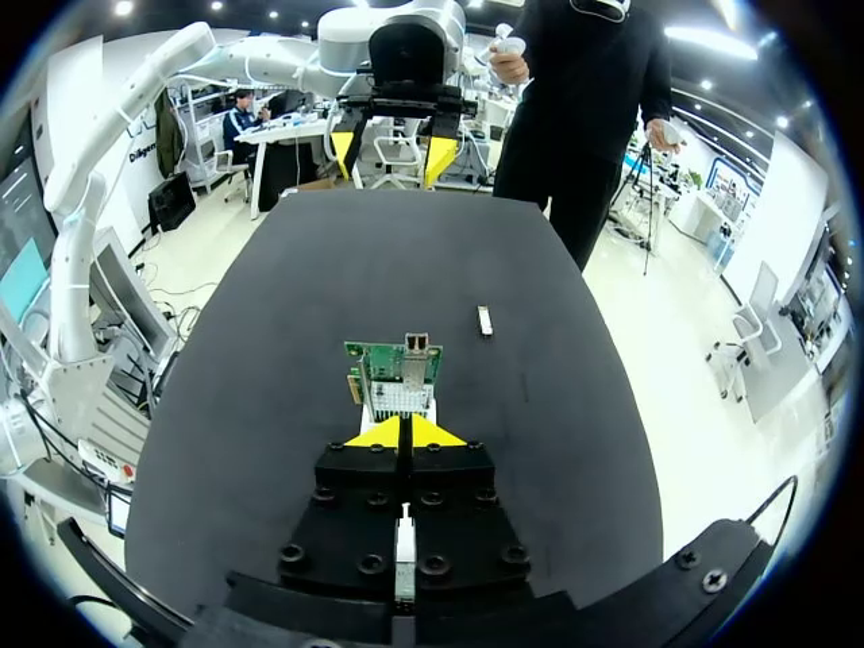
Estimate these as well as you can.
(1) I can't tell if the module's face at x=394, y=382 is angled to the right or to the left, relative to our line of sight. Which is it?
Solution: To the left
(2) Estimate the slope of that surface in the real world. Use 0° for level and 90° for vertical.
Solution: 79 degrees
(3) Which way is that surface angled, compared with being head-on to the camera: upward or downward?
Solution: Downward
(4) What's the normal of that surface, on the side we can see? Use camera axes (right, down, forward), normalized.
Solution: x=-0.07, y=0.63, z=-0.77
